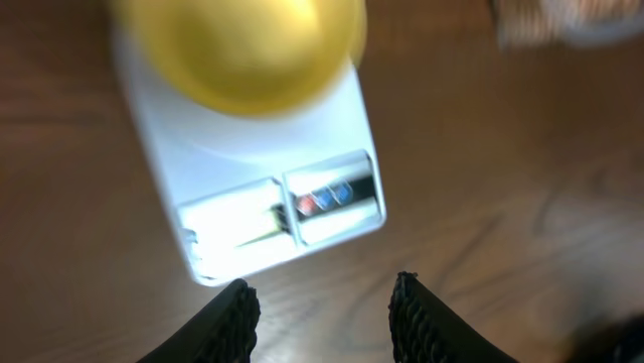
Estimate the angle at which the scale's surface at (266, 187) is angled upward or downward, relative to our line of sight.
down by 10°

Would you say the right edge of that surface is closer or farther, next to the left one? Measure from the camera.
farther

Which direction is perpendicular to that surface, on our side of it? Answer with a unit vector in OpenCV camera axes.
(0.32, 0.15, -0.93)

